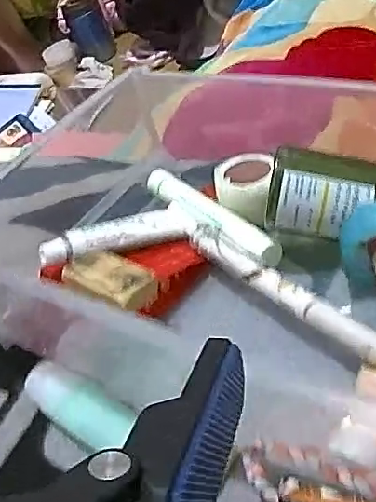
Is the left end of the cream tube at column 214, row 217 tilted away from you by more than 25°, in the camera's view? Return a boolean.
true
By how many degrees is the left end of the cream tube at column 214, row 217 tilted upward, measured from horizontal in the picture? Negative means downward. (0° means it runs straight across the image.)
33
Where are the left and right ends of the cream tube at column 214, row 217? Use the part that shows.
column 149, row 174 and column 280, row 259
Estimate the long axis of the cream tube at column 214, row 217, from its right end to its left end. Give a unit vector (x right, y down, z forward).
x=-0.55, y=-0.41, z=0.72
